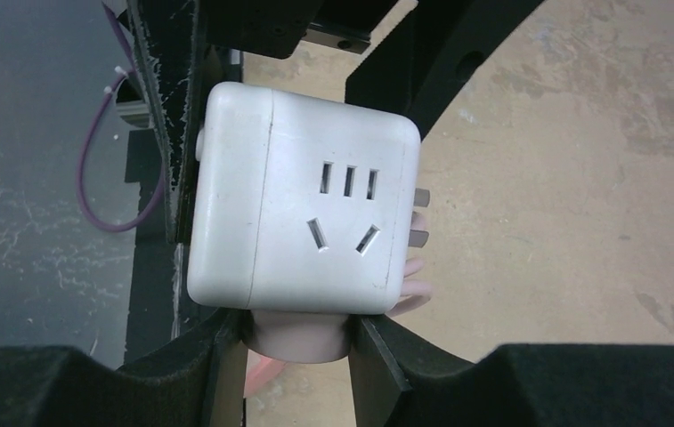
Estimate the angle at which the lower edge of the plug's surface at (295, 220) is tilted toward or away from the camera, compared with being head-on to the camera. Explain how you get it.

Normal (right, down, forward): x=0.34, y=0.04, z=-0.94
Result: away from the camera by 4°

